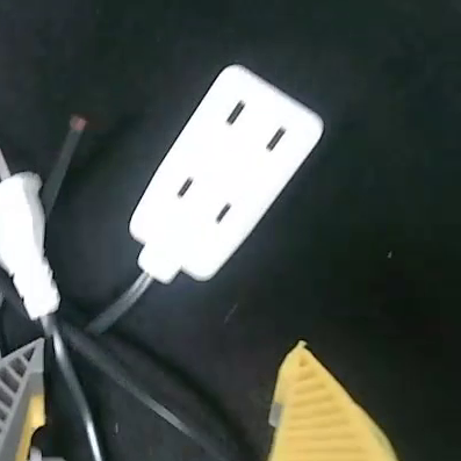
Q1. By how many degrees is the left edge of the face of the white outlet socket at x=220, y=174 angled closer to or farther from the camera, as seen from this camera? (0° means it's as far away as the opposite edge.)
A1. Closer by 3°.

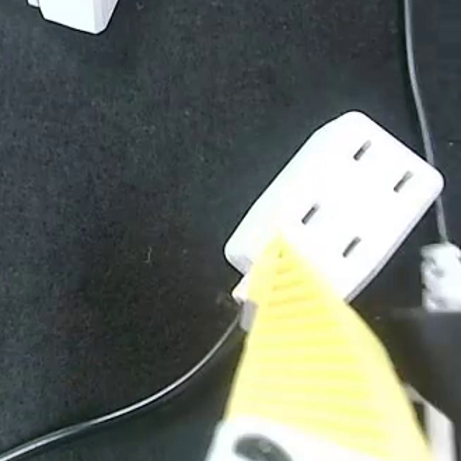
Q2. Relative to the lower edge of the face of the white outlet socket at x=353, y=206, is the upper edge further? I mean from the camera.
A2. Yes.

